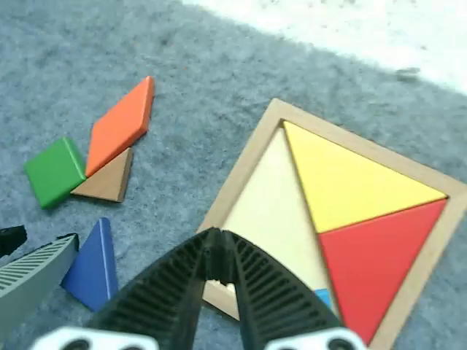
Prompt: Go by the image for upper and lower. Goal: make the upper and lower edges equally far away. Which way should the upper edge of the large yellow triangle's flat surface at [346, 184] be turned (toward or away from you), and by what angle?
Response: turn it toward me by 7°

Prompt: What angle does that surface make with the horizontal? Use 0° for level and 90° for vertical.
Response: 0°

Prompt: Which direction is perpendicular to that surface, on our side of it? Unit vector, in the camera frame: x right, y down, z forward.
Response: x=-0.21, y=-0.15, z=-0.97

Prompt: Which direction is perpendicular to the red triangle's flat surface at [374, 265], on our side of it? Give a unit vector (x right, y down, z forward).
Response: x=-0.20, y=-0.14, z=-0.97

